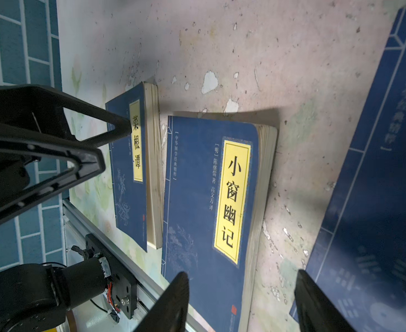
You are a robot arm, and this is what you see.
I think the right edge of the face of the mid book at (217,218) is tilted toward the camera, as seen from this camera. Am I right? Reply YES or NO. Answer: YES
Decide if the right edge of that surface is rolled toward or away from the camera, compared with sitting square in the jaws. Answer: toward
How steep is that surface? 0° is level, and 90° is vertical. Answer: 5 degrees
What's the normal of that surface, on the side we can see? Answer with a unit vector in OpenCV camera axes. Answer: [-0.78, 0.05, -0.62]
